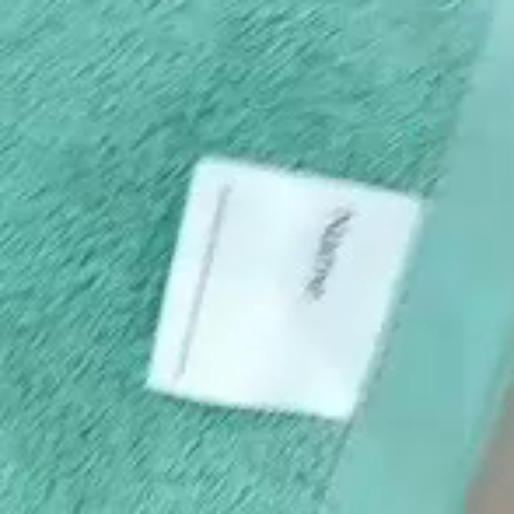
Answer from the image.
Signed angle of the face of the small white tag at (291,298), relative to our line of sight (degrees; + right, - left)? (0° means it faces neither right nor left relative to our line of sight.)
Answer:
3
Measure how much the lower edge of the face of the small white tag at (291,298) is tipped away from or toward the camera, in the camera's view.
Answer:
18° away
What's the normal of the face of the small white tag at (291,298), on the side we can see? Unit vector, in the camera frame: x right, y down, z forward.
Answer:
(0.02, 0.28, -0.96)
